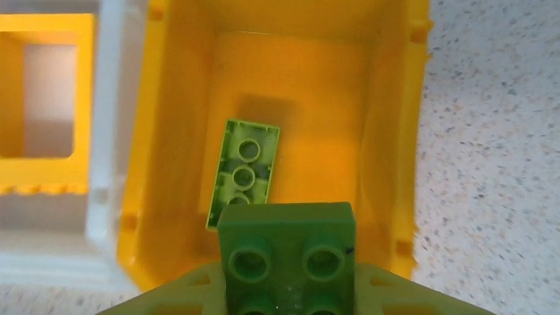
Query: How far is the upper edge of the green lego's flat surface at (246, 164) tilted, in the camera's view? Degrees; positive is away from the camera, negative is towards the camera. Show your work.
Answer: Normal (right, down, forward): [-0.02, -0.04, -1.00]
Result: 1
